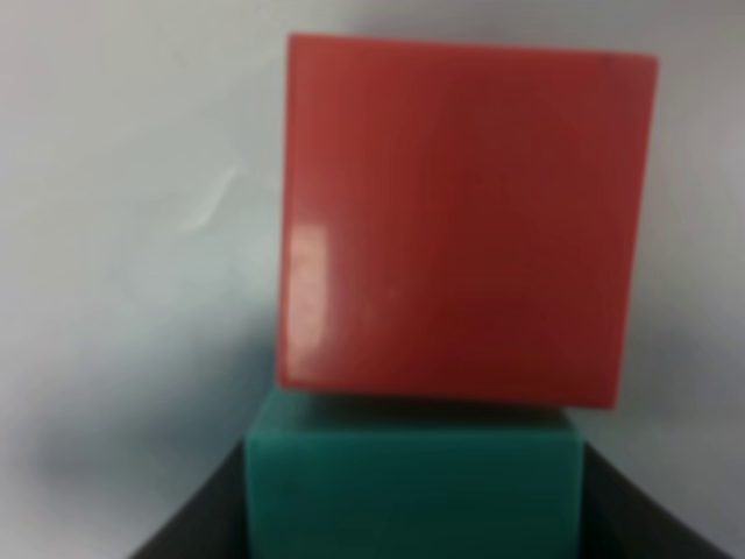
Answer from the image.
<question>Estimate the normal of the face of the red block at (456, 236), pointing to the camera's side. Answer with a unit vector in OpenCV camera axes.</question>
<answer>x=-0.04, y=0.17, z=-0.98</answer>
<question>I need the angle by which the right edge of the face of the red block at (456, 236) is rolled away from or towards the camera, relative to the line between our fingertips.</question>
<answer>4° towards</answer>
